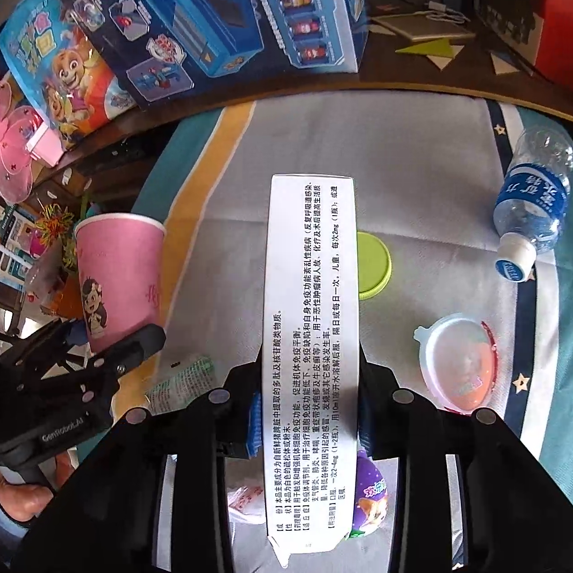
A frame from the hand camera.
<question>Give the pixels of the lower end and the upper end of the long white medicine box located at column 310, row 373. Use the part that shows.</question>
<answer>column 306, row 565 and column 313, row 174</answer>
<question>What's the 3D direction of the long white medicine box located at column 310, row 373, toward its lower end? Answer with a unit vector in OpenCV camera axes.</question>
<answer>[-0.03, 0.99, -0.16]</answer>
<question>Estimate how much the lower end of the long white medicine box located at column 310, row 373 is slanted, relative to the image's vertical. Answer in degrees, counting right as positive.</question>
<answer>-1</answer>
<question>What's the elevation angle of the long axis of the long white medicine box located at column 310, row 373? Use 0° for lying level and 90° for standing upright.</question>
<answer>8°</answer>
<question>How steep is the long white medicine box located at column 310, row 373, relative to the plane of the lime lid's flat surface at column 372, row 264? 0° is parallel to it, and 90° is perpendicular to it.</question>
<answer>7°</answer>
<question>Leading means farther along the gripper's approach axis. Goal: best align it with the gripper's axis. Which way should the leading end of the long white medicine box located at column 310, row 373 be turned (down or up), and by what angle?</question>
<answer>turn it down by 63°</answer>
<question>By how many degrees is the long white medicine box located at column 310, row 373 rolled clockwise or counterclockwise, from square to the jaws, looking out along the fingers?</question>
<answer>clockwise by 1°</answer>
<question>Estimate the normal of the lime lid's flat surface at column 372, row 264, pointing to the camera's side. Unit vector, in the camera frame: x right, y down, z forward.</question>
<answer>[-0.32, -0.29, -0.90]</answer>
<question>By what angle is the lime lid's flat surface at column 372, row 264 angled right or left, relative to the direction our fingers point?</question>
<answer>left by 17°</answer>
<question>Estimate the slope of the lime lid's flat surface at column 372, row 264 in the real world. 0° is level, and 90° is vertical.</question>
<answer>0°</answer>
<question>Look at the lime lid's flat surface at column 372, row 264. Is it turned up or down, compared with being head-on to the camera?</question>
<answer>up</answer>
